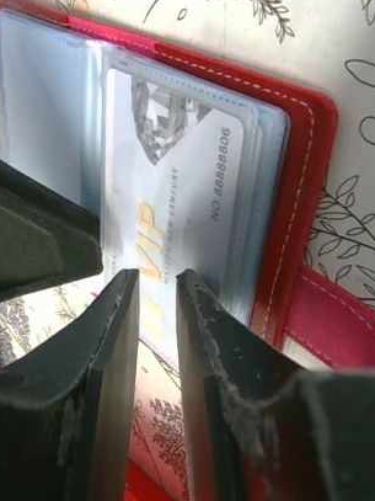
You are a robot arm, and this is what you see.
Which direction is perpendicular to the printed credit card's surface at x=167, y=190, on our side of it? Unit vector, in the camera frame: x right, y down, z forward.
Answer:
x=-0.70, y=0.33, z=-0.63
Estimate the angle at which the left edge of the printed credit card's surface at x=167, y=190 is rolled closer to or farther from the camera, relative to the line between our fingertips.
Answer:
farther by 47°
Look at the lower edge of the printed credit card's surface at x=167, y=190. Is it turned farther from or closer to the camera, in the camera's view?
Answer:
farther
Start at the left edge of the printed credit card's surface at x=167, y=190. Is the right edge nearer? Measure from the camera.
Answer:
yes
